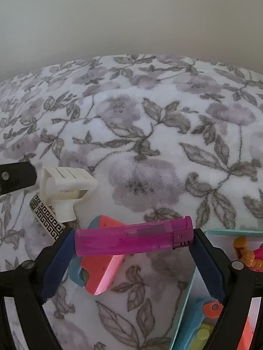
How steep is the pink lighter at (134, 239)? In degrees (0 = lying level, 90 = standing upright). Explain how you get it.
Ends: right (193, 230); left (75, 244)
Axis, left to right (right, down, forward): [0.98, -0.16, -0.09]
Up: [-0.20, -0.44, -0.87]
Result: 3 degrees

